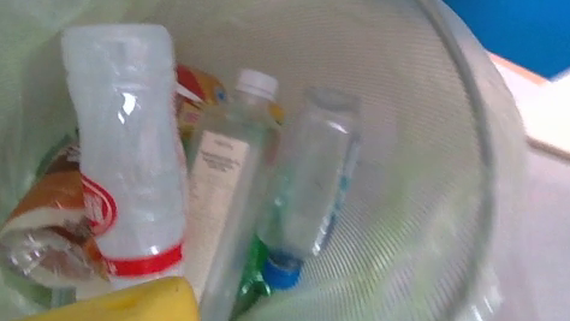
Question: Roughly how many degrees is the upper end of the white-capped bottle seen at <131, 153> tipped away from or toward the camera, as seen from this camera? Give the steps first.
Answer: Ends: upper <113, 24>; lower <149, 282>
Axis, lower to upper (right, down, forward): x=-0.13, y=-0.99, z=-0.09
Result: 2 degrees toward the camera

